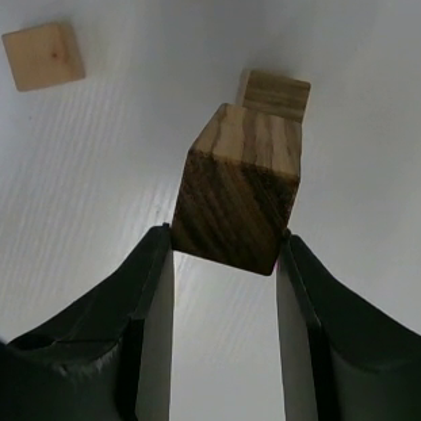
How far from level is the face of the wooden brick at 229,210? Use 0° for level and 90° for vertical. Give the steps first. Normal (right, down, forward): x=-0.18, y=0.36, z=-0.91
Up: x=0.00, y=0.26, z=-0.97
Result: 12 deg
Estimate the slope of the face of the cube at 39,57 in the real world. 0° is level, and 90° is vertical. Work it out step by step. Normal (right, down, forward): x=0.03, y=0.26, z=-0.97
Up: x=0.00, y=0.26, z=-0.97
Result: 1 deg
